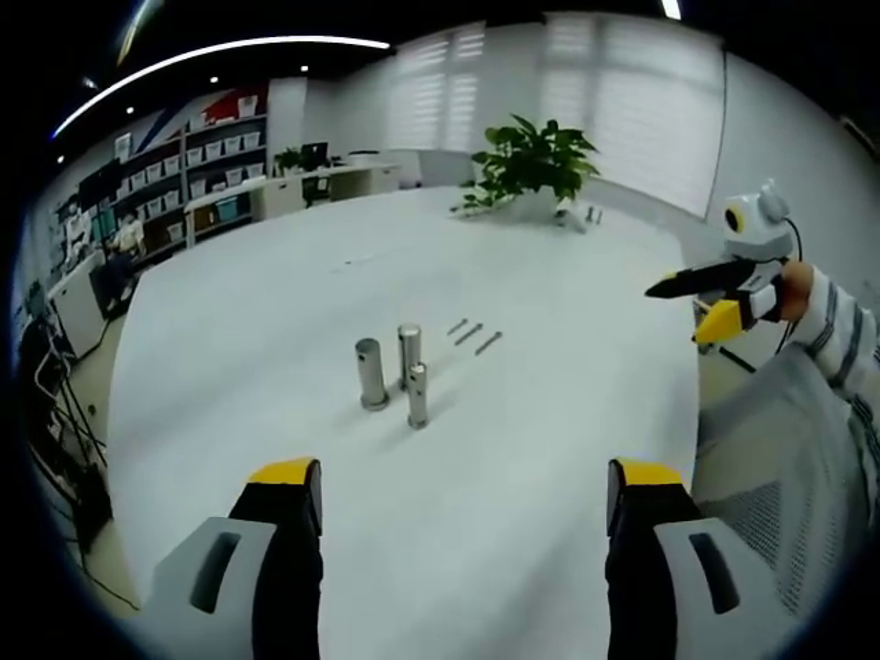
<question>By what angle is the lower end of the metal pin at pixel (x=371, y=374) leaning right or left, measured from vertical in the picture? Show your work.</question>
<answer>Ends: lower (x=376, y=410); upper (x=366, y=338)
Result: Right by 7°.</answer>
